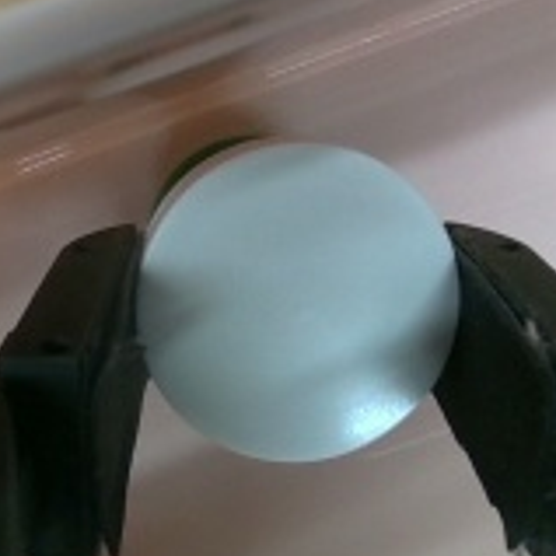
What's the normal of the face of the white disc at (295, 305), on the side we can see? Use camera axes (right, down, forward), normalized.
x=0.11, y=0.16, z=-0.98
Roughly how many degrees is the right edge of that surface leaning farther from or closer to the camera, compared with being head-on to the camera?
8 degrees farther from the camera
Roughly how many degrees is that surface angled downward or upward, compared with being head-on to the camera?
11 degrees downward
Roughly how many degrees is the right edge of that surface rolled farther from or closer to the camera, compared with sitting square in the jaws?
2 degrees farther from the camera
